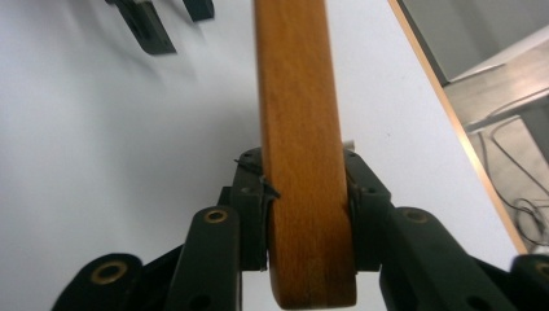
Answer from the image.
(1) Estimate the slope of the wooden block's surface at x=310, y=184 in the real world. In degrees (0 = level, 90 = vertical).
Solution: 24°
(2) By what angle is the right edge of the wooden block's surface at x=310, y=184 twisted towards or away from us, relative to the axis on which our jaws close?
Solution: away by 2°
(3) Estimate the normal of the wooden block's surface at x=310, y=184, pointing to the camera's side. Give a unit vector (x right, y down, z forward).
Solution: (0.04, -0.17, -0.98)
